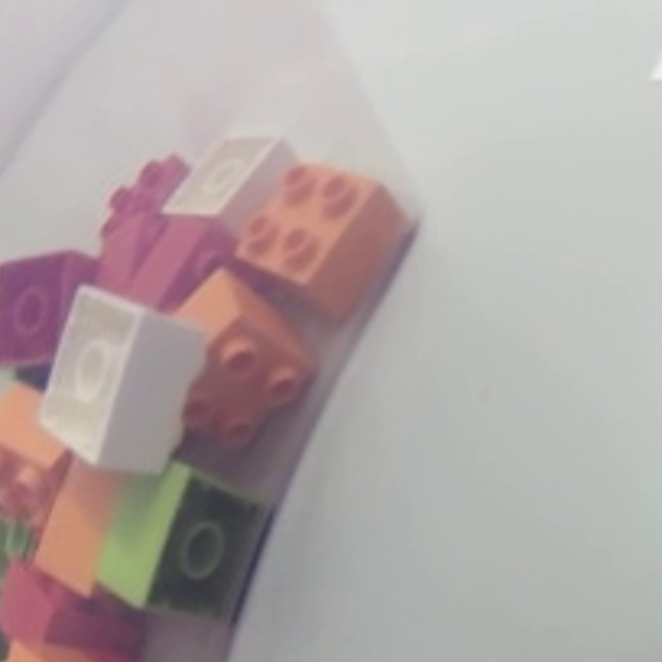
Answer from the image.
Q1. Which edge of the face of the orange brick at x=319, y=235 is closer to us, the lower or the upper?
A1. Upper

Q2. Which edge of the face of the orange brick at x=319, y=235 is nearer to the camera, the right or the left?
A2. Left

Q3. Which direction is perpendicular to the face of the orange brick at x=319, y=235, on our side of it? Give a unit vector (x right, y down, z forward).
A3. [0.76, 0.18, -0.63]

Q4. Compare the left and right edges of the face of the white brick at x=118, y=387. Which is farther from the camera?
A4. Right

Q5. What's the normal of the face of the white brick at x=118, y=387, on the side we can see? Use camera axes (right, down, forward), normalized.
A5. [0.77, 0.19, -0.60]

